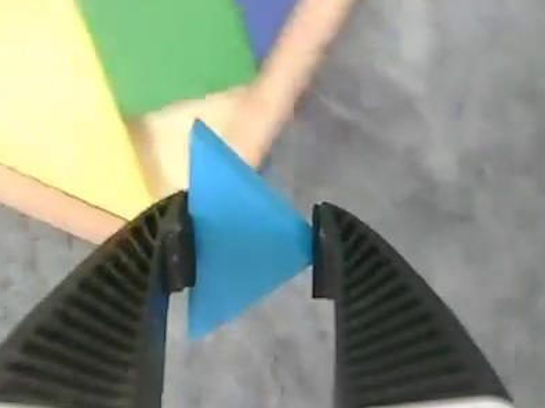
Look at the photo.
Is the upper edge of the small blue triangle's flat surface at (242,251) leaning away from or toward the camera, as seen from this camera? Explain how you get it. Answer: Normal (right, down, forward): (-0.04, 0.29, -0.96)
Result: Toward the camera.
